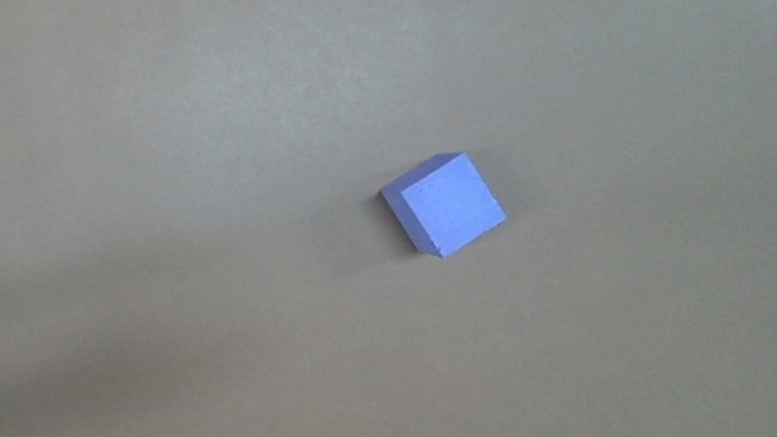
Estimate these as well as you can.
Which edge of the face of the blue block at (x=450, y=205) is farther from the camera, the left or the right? Right.
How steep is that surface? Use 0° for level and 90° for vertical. 2 degrees.
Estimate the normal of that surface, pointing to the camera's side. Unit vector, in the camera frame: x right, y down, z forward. x=0.24, y=0.05, z=-0.97
